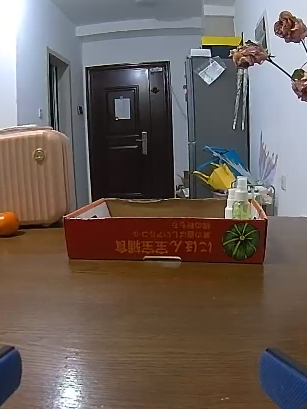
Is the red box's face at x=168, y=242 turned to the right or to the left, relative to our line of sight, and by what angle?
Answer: 8 deg to the left
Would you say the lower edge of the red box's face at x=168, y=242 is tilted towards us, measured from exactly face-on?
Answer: No
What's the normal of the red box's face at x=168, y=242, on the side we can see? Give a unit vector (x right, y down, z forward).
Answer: x=-0.17, y=0.19, z=-0.97
